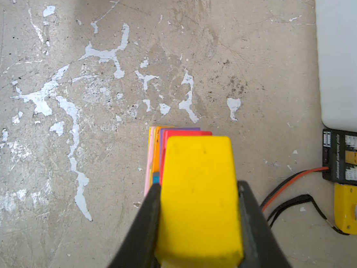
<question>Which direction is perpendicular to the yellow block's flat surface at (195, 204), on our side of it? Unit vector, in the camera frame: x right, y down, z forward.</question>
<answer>[-0.01, -0.51, -0.86]</answer>
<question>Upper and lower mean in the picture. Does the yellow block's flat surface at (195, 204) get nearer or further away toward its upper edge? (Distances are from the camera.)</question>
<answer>further away</answer>
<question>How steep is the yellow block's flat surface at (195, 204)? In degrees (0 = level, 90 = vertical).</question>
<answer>36°</answer>
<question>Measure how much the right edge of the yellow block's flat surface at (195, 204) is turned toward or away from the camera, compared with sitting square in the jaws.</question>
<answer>2° away</answer>
